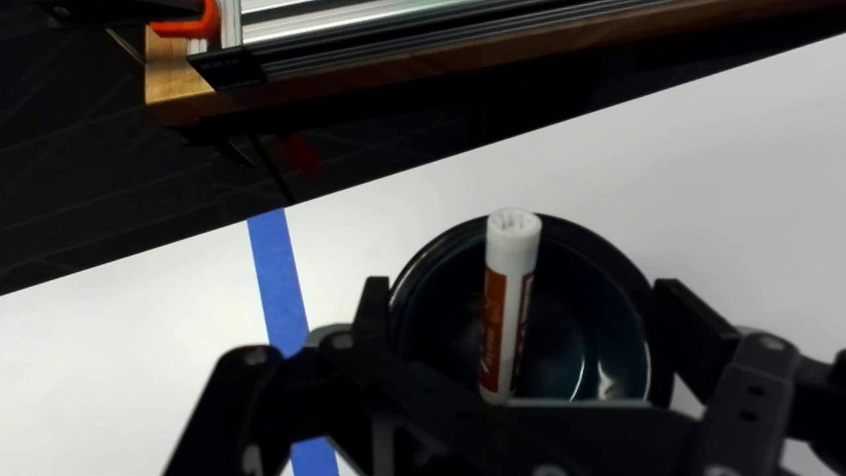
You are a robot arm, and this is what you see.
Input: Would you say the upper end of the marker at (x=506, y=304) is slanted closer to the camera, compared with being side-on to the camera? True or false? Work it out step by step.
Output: Ends: upper (x=517, y=210); lower (x=493, y=403)
Axis, lower to upper (right, down, forward): (0.00, -0.85, -0.53)
Result: True
